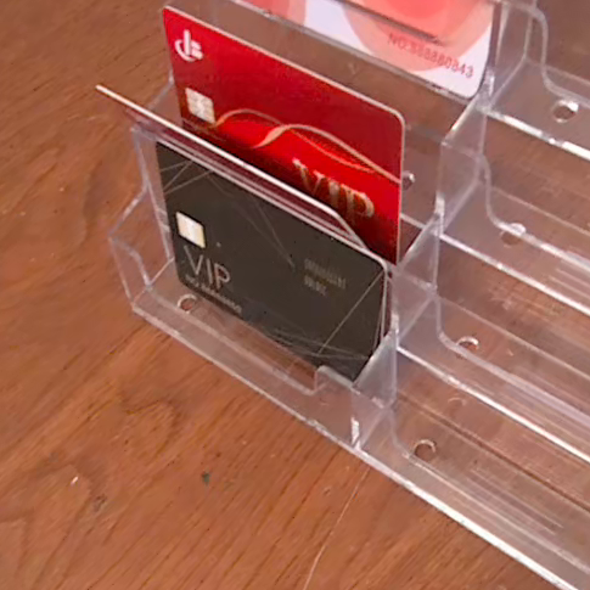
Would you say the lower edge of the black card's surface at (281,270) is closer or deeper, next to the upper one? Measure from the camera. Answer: deeper
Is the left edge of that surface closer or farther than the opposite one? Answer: farther
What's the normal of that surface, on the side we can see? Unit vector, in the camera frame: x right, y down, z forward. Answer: x=-0.64, y=0.51, z=-0.57
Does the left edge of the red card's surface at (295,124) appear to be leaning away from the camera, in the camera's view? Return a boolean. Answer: true
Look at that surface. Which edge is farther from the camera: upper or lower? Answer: the lower edge
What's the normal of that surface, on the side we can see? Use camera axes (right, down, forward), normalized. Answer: x=-0.62, y=0.52, z=-0.58
